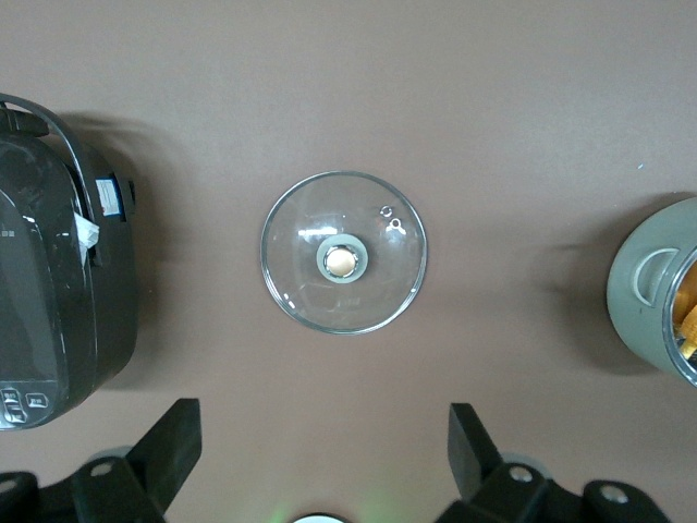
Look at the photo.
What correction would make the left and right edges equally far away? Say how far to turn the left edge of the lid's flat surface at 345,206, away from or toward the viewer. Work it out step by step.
Normal (right, down, forward): (-0.04, 0.19, -0.98)
Result: Turn it toward the viewer by 3°
